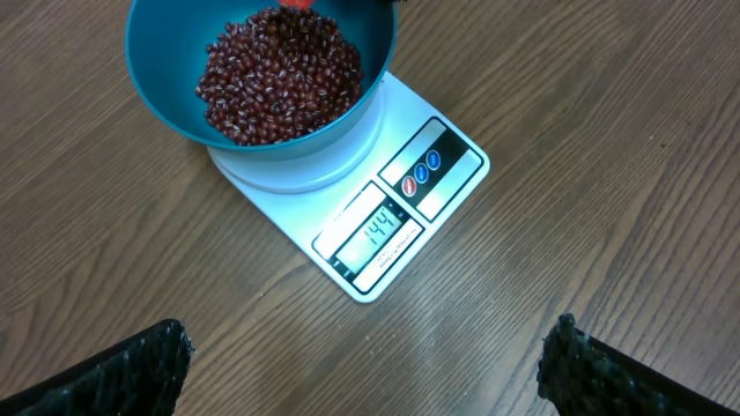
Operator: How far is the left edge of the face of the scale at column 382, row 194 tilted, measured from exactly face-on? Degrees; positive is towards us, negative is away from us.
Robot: 4
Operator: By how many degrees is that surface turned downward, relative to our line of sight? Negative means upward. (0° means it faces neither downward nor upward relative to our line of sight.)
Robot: -13
